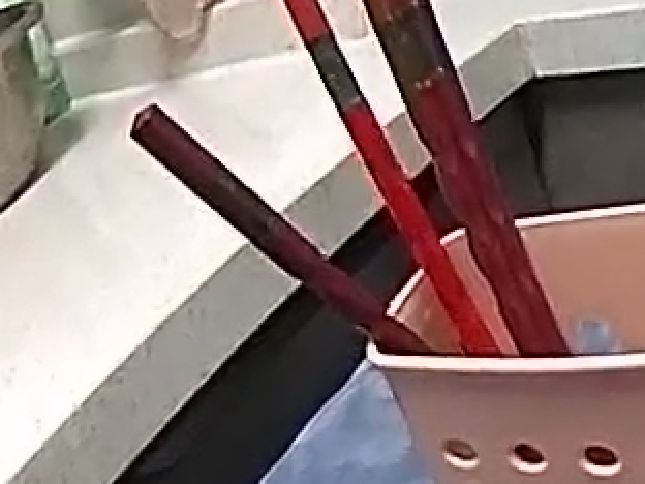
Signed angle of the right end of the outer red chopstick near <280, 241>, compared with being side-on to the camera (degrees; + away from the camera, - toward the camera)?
17
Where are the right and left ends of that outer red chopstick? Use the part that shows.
<428, 365> and <137, 114>
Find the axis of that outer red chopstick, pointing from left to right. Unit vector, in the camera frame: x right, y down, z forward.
x=0.73, y=0.60, z=0.32
